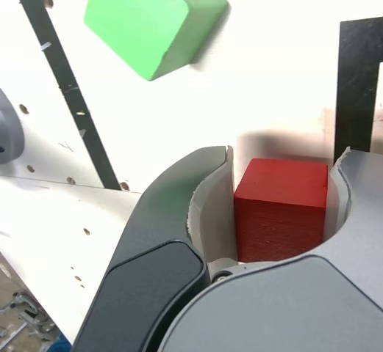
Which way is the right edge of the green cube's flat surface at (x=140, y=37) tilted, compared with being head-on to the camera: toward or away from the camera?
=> toward
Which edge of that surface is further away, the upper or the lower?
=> lower
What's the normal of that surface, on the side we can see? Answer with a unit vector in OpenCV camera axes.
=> (-0.46, 0.52, -0.72)
